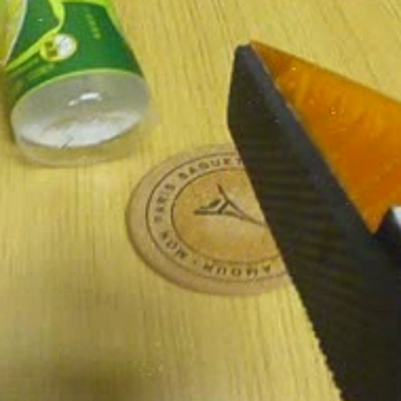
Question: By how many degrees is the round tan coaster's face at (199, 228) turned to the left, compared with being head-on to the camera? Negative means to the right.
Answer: -12

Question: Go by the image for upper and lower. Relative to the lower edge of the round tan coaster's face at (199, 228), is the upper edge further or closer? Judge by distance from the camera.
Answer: further

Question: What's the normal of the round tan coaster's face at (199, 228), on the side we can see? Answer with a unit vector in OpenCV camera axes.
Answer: [0.18, -0.46, -0.87]

